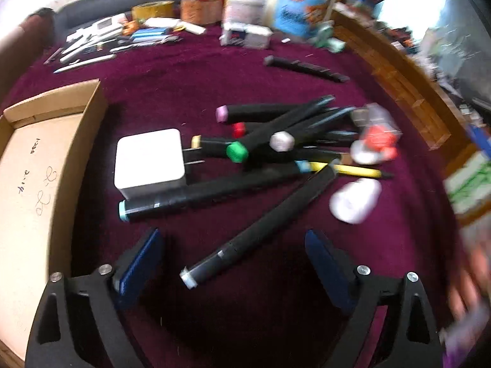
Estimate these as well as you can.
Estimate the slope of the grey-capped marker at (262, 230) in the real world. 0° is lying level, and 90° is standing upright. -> 2 deg
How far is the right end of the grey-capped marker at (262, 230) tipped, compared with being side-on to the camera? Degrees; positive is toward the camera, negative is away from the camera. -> -24
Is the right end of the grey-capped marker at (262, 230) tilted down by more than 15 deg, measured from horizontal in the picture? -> No
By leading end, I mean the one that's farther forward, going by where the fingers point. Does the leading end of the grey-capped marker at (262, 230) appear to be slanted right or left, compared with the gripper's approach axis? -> Right
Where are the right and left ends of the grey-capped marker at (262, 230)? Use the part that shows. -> (335, 168) and (184, 283)
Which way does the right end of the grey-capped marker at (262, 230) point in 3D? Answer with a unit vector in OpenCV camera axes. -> x=0.78, y=-0.49, z=0.38
